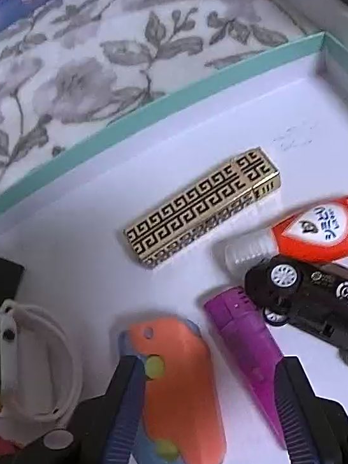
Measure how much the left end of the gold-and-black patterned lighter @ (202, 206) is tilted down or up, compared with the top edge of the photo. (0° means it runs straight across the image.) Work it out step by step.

Ends: left (133, 253); right (272, 161)
Result: Down by 34 degrees.

